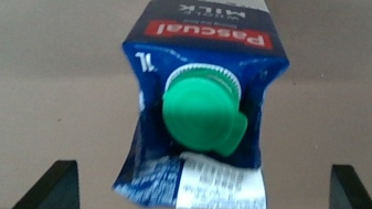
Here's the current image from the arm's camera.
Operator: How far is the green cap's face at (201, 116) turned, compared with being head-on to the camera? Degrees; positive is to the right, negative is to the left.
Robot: -11
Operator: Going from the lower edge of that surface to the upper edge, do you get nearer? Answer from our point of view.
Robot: Yep.
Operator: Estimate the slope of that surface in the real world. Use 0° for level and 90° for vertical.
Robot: 10 degrees.
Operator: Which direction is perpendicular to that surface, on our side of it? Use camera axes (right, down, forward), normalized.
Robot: [-0.20, 0.36, -0.91]
